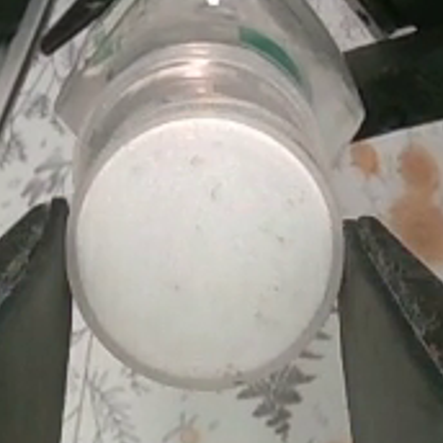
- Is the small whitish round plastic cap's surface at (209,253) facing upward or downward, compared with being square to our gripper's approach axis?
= up
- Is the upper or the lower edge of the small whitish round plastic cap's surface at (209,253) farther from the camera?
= lower
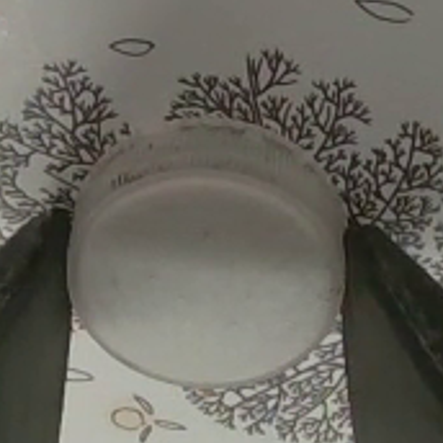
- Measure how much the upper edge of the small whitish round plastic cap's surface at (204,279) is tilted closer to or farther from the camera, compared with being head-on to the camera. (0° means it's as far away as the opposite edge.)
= closer by 38 degrees
